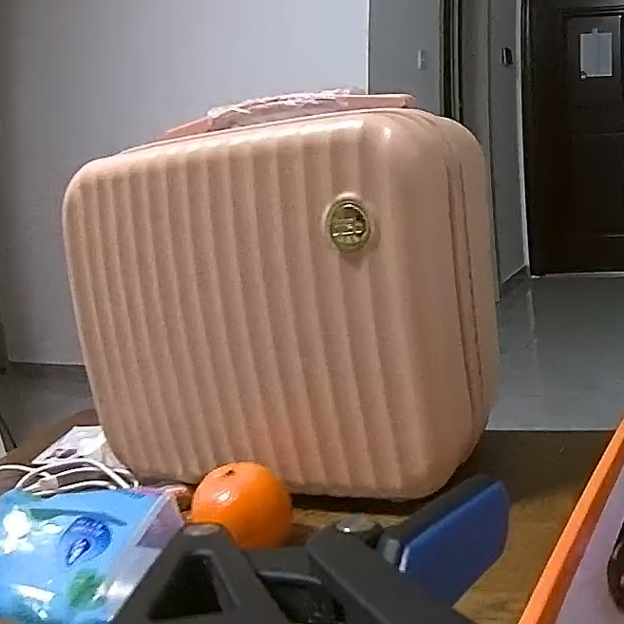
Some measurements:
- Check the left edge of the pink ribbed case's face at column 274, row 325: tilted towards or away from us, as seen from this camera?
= away
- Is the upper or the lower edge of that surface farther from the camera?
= lower
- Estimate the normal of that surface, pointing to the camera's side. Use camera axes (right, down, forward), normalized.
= x=-0.47, y=0.25, z=-0.85
